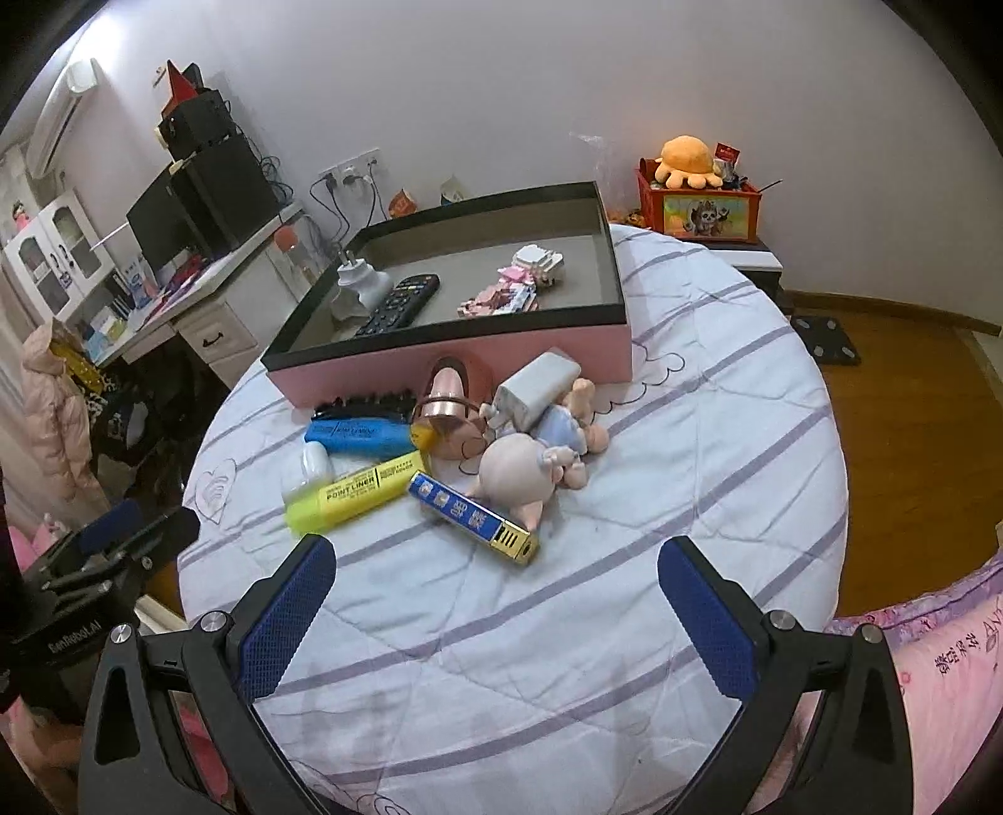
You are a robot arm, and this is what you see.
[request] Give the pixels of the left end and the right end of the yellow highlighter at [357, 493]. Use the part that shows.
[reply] [288, 526] and [427, 460]
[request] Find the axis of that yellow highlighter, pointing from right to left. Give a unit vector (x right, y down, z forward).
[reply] (-0.90, 0.42, -0.11)
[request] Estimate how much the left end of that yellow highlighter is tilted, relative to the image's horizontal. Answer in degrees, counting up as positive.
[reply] -26
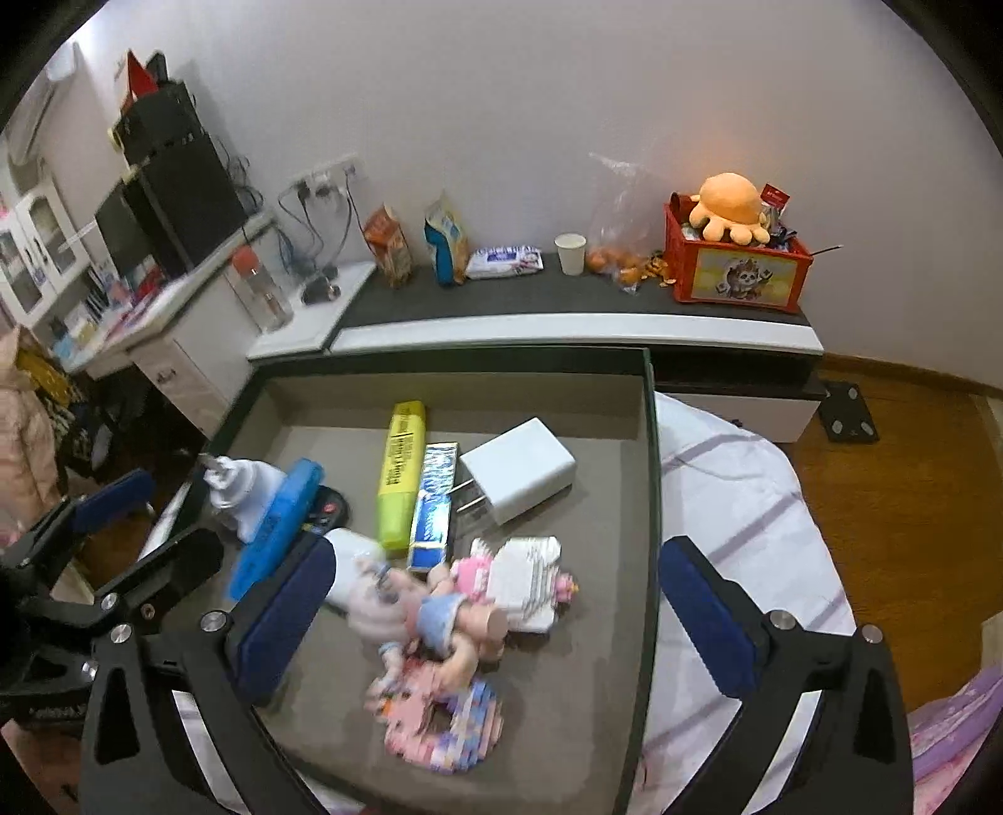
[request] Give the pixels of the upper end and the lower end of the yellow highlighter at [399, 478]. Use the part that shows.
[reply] [410, 400] and [391, 556]
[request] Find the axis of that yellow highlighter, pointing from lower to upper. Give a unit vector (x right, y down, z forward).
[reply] (-0.05, -0.73, 0.69)
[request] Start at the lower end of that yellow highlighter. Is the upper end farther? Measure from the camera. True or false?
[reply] true
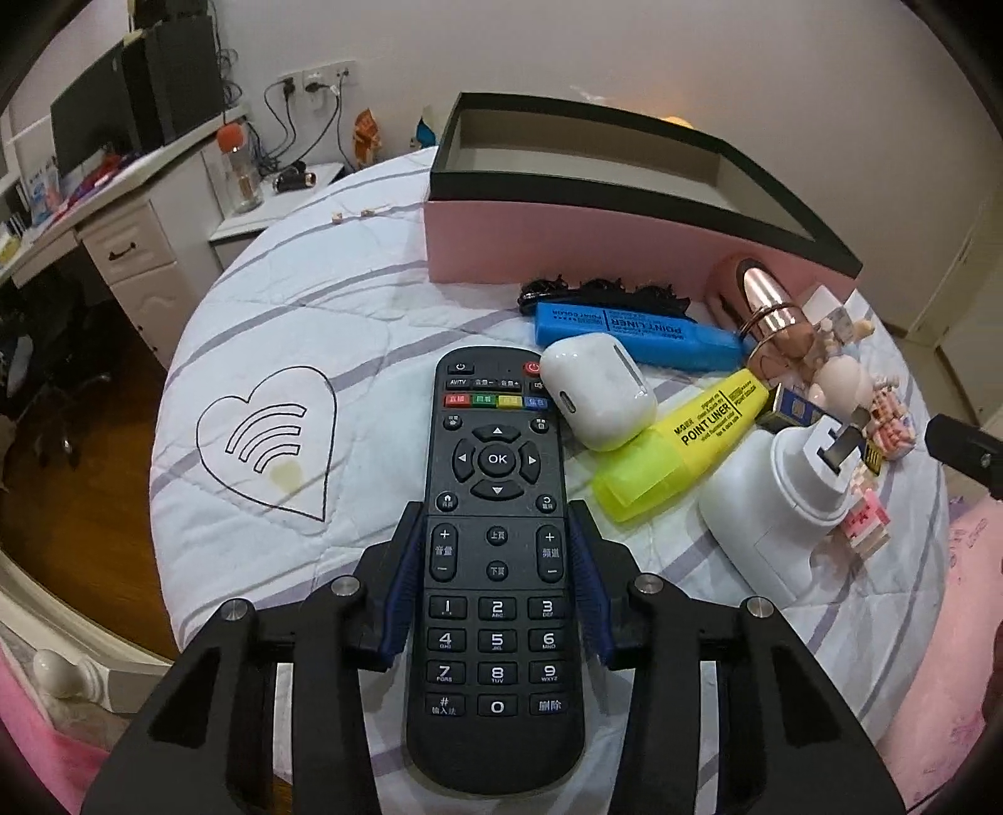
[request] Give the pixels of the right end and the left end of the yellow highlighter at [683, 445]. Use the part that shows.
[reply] [760, 380] and [600, 505]
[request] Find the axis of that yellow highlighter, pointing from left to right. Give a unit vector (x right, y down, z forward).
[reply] (0.85, -0.40, 0.35)
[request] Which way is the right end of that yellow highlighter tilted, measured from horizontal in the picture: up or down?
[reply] up
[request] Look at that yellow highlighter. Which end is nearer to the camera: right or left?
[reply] left
